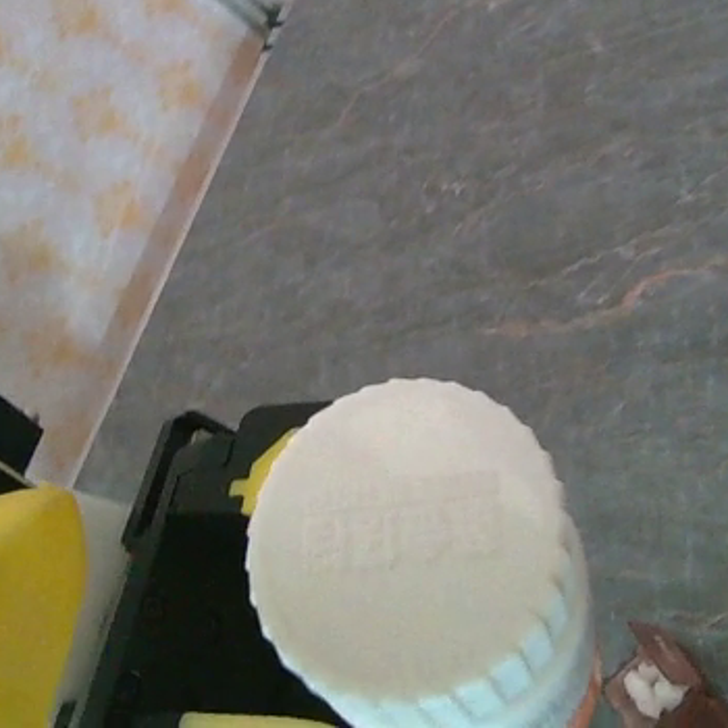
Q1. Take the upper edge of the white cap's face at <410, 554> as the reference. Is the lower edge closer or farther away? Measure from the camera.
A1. closer

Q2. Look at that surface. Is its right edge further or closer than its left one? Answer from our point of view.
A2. closer

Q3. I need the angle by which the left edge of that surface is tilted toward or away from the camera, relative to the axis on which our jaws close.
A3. 11 degrees away

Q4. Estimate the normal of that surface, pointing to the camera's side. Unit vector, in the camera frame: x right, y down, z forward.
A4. x=-0.24, y=-0.45, z=-0.86

